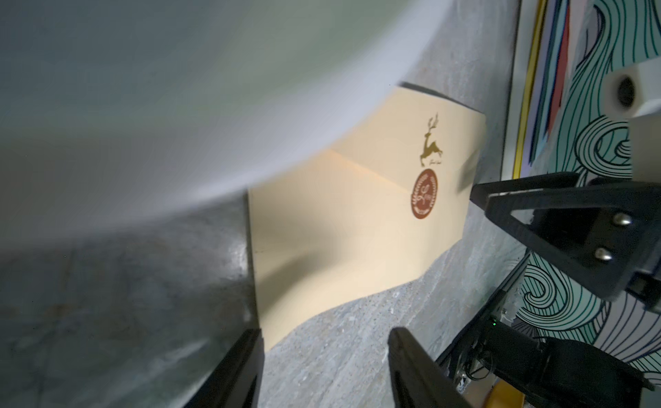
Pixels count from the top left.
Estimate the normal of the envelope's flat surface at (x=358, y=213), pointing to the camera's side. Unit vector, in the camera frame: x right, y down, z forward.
x=0.62, y=0.25, z=-0.74
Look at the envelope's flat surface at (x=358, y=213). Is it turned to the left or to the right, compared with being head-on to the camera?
Right
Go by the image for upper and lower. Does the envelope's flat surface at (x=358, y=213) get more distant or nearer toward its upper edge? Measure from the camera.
Nearer
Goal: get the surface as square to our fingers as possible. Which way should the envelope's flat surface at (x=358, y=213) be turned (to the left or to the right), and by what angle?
Turn it left by 38 deg
